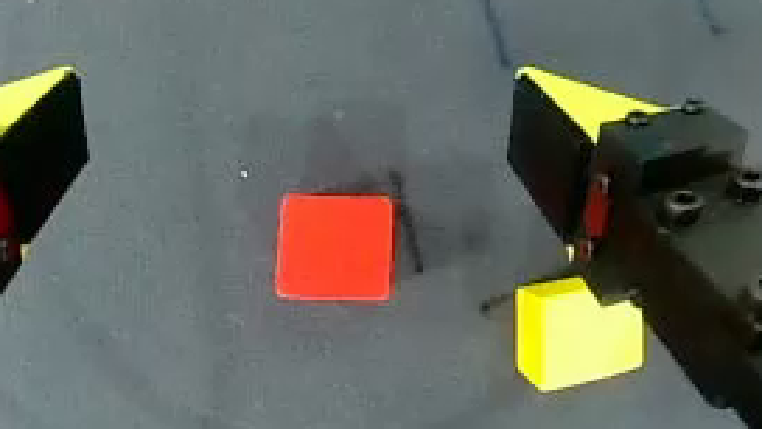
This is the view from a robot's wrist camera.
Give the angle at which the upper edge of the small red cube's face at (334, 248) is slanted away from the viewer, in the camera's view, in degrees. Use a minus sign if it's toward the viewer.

-4

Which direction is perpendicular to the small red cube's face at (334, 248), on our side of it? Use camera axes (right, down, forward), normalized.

(0.02, 0.02, -1.00)

